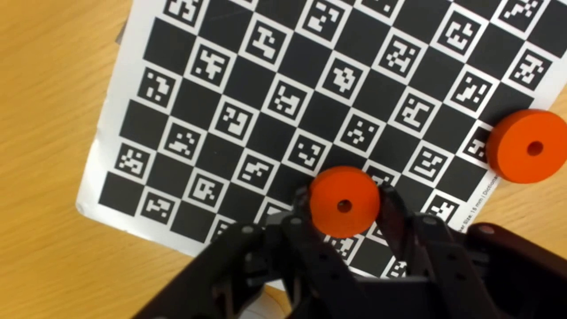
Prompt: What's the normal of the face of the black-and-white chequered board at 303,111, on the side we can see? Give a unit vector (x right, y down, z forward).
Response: x=0.00, y=0.28, z=-0.96

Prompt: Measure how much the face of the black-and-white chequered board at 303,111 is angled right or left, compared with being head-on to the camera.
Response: Right by 3 degrees.

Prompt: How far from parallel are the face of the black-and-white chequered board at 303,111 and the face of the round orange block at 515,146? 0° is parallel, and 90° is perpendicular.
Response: 2 degrees.

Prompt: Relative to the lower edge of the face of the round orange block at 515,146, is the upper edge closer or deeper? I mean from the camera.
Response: Closer.

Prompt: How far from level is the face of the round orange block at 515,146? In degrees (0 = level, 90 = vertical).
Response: 1 degree.

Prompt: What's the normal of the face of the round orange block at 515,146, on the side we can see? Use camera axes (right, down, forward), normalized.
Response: x=-0.02, y=0.26, z=-0.96

